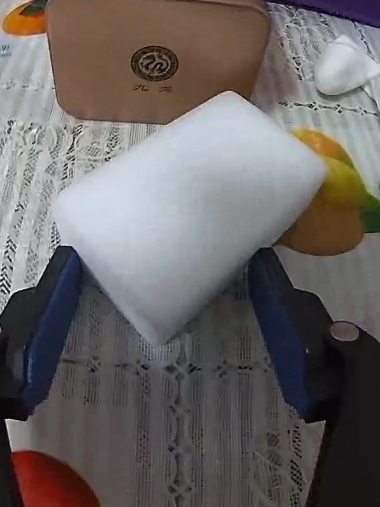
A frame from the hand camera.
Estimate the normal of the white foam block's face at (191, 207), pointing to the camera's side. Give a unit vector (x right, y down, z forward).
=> x=0.14, y=-0.31, z=-0.94
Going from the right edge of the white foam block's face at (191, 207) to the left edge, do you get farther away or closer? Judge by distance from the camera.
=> Closer
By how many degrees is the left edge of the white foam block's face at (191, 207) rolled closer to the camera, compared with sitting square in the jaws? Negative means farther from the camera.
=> 4
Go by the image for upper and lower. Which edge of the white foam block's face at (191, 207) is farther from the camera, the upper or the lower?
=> Upper
